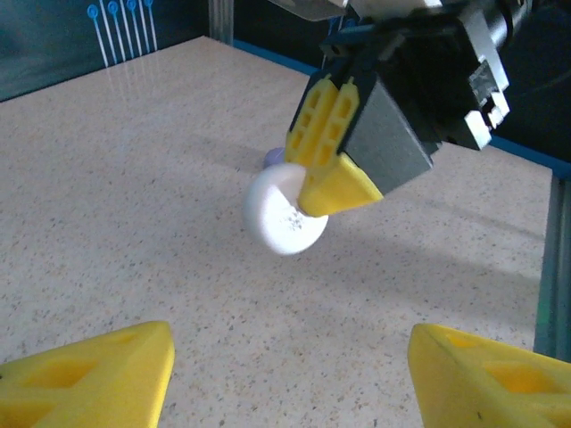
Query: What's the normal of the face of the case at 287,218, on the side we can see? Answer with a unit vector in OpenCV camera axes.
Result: (0.43, 0.23, -0.87)
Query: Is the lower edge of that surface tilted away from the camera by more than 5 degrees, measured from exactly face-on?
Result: yes
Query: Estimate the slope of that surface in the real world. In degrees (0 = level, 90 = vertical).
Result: 60 degrees
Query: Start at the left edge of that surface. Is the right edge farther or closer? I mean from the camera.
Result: farther
